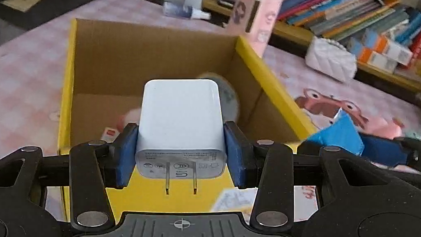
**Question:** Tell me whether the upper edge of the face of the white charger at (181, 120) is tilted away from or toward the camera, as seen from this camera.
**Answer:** away

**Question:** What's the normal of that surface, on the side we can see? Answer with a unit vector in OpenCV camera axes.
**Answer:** [0.03, -0.63, -0.78]

